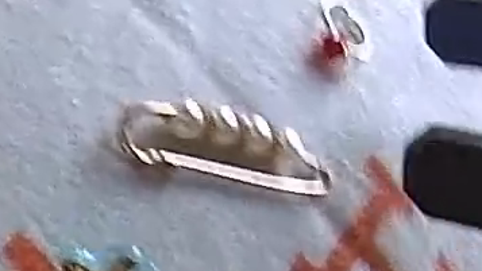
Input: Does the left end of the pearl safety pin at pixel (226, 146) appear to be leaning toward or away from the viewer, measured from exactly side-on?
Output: Toward.
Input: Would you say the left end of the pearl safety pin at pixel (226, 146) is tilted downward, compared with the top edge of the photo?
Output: No.
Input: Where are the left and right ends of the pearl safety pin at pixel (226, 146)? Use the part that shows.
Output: (119, 121) and (331, 175)
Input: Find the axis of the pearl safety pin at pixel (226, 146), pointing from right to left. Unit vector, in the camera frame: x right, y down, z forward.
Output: x=-0.84, y=-0.18, z=-0.52
